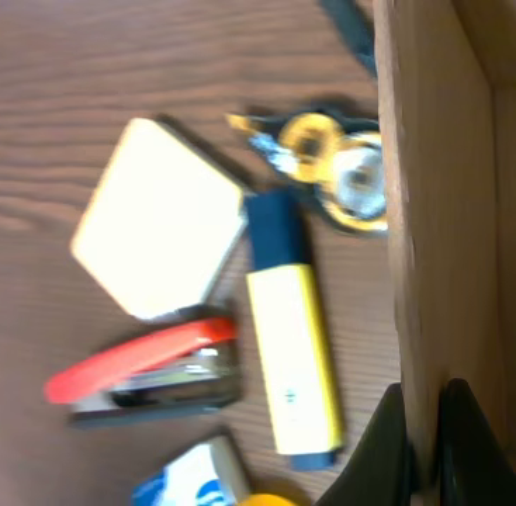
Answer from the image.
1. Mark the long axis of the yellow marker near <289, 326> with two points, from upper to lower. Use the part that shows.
<270, 190> and <311, 472>
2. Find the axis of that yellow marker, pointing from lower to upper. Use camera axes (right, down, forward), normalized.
(-0.13, -0.98, 0.16)
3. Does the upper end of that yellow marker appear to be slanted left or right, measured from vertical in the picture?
Left.
